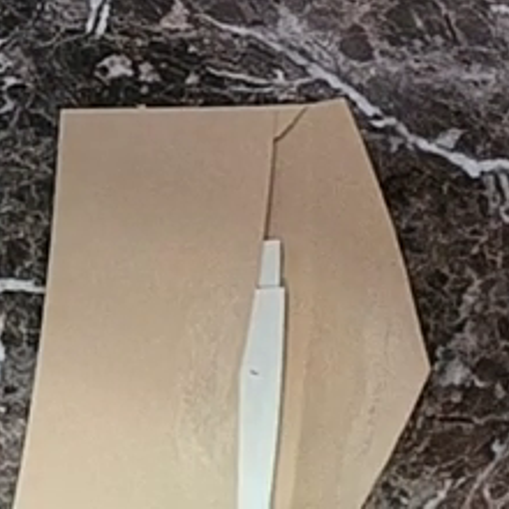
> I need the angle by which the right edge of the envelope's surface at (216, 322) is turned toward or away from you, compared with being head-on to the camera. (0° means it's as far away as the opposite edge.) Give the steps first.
Normal (right, down, forward): x=0.11, y=-0.13, z=-0.98
Result: Away from me by 4°
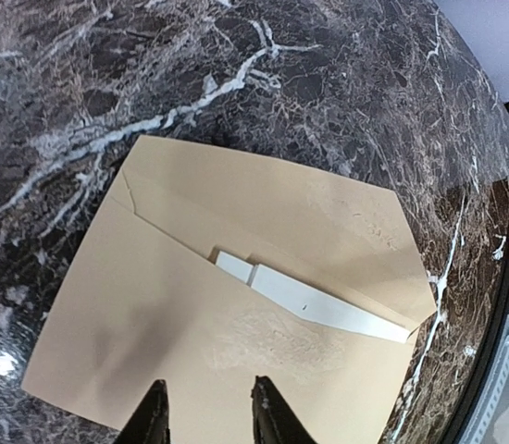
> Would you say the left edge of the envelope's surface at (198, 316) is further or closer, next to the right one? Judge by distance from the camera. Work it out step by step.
Normal (right, down, forward): x=0.42, y=-0.13, z=-0.90
Result: Closer
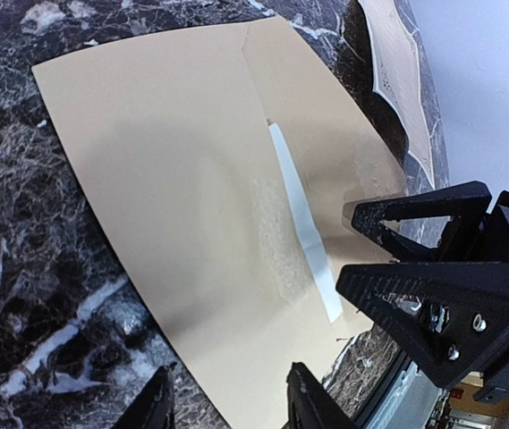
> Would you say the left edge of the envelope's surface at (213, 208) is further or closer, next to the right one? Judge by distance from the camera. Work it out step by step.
Normal (right, down, forward): x=0.69, y=0.01, z=-0.72
Result: Closer
